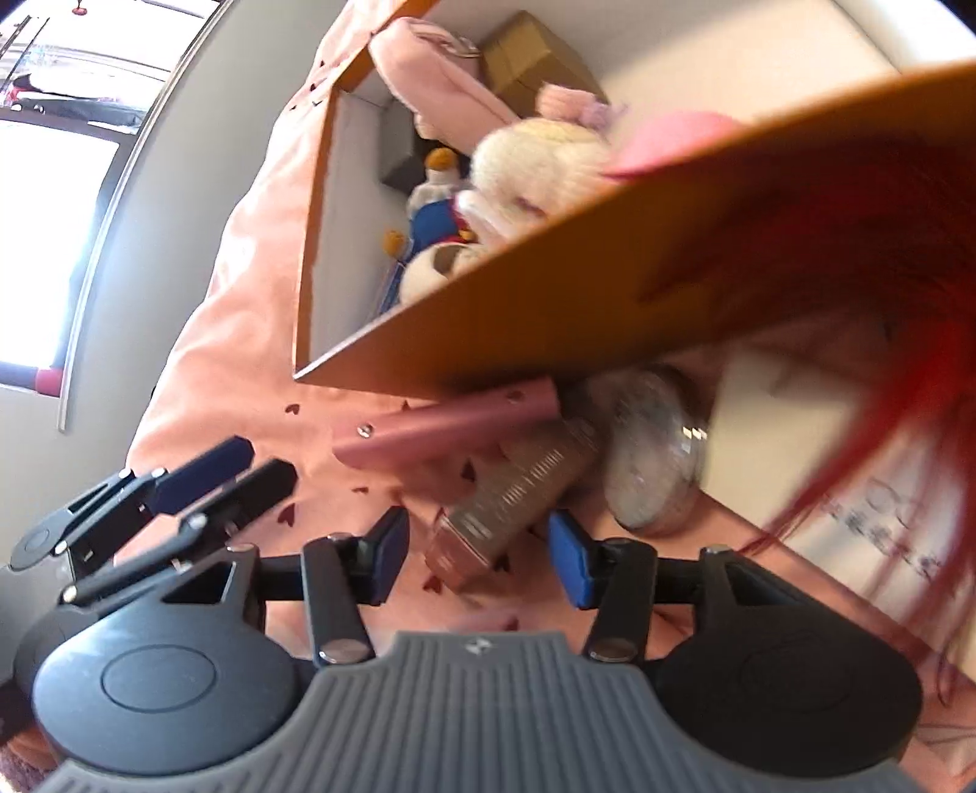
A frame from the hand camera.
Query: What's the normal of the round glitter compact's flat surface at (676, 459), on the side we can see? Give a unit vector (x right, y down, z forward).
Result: [-0.88, -0.04, -0.48]
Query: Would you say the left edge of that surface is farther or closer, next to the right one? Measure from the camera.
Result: Farther.
